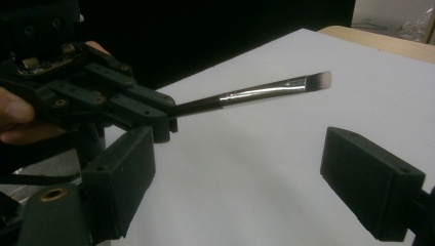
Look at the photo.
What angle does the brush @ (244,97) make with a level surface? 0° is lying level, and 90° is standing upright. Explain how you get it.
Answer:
Ends: right (331,79); left (165,113)
Axis, left to right (right, down, forward): (0.78, -0.10, -0.61)
Up: (-0.22, -0.74, -0.63)
Result: 17°
